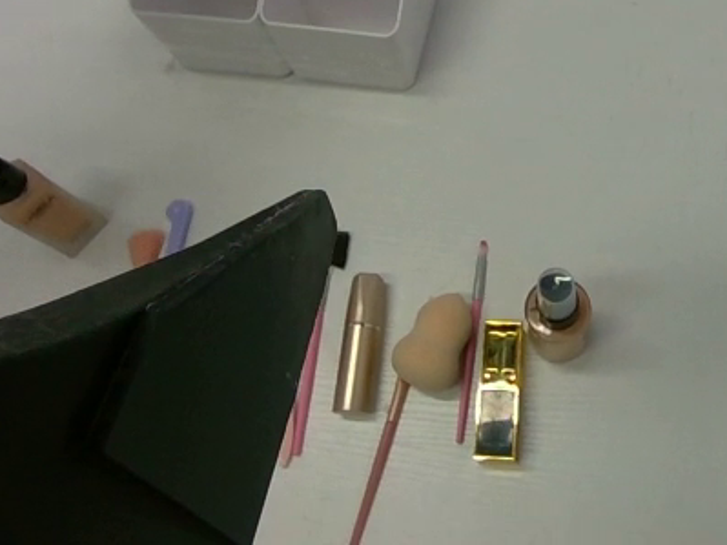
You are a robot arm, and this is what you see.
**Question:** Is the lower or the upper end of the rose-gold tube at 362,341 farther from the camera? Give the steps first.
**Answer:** Ends: lower 352,413; upper 371,274
Axis, upper to lower (right, down, forward): [-0.11, 0.95, -0.29]
Result: The upper end

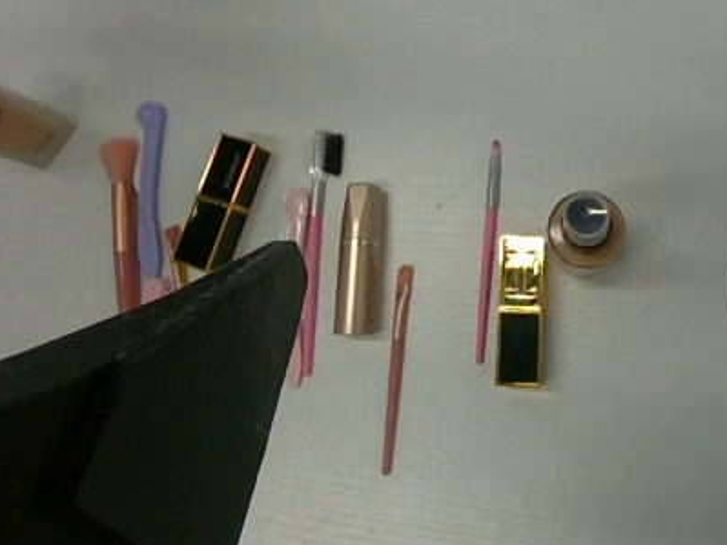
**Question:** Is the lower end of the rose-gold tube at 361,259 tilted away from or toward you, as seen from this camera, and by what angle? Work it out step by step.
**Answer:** Ends: lower 355,336; upper 366,184
Axis, upper to lower (right, down, forward): [-0.06, 1.00, -0.07]
Result: Toward me by 5 degrees

